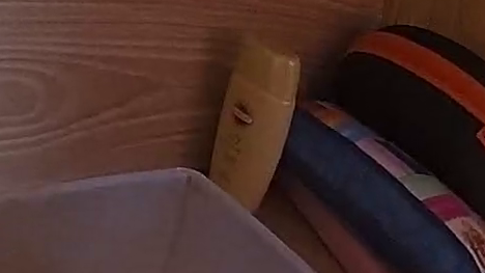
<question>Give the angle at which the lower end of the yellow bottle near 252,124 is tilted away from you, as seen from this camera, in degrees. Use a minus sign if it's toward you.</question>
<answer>19</answer>
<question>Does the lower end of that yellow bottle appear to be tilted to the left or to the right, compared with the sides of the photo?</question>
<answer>to the left</answer>
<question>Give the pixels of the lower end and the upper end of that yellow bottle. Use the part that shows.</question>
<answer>231,204 and 270,43</answer>
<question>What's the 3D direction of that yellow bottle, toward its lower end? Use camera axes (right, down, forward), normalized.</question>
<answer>(-0.25, 0.91, 0.33)</answer>
